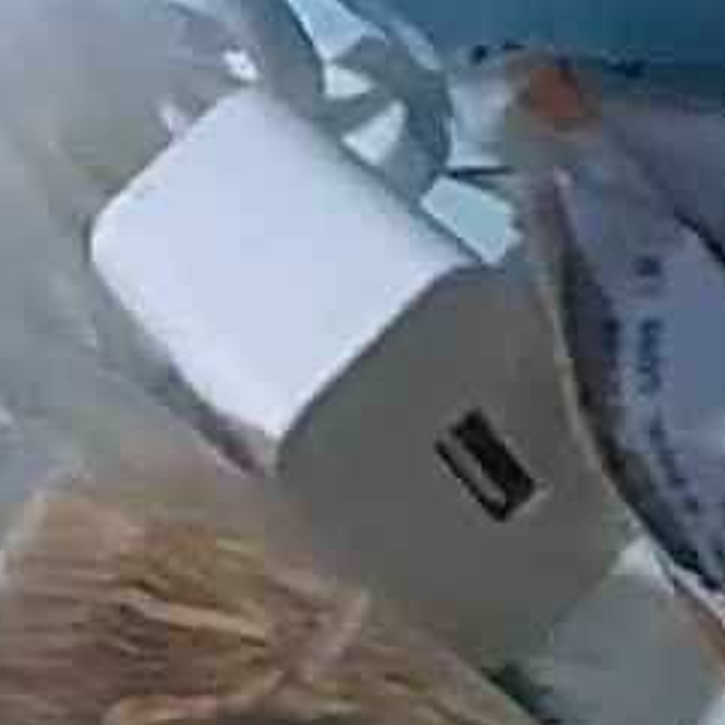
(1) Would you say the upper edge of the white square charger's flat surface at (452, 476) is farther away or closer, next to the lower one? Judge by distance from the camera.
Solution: Closer.
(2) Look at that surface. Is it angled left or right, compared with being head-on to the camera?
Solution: Right.
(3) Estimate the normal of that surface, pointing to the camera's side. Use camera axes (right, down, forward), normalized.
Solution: (0.44, 0.43, -0.79)
